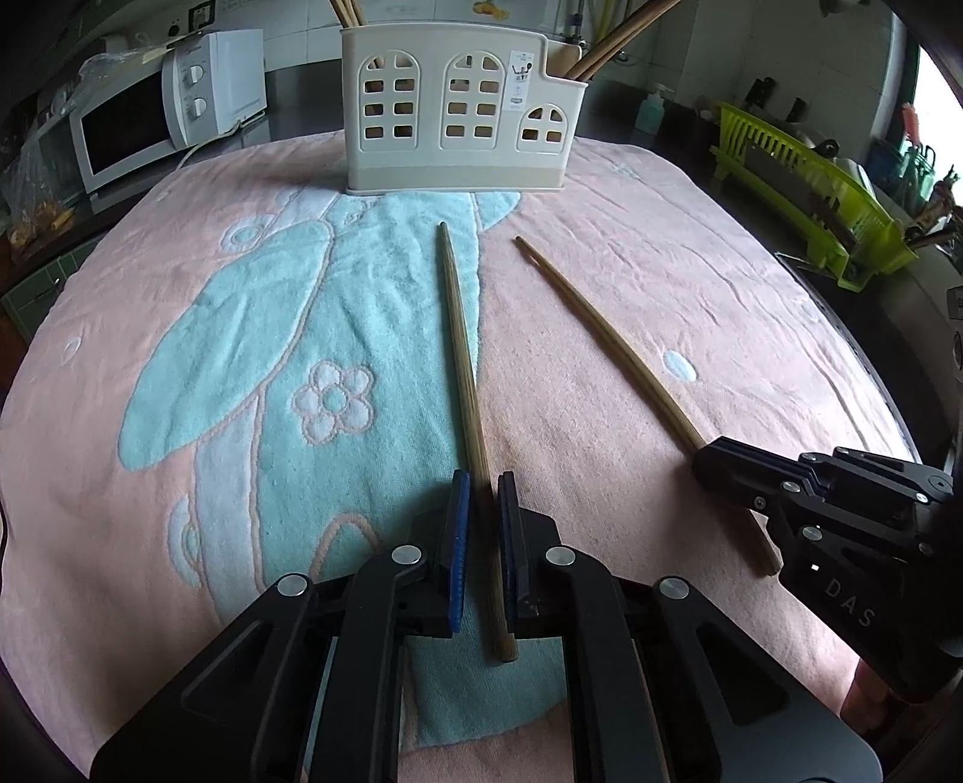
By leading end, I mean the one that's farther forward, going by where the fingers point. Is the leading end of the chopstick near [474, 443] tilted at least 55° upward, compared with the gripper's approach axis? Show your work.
Ends: upper [444, 222]; lower [509, 661]
Axis, lower to upper (right, down, forward): [-0.14, -0.82, 0.56]
Fingers: [0.00, -0.27, 0.96]
Result: No.
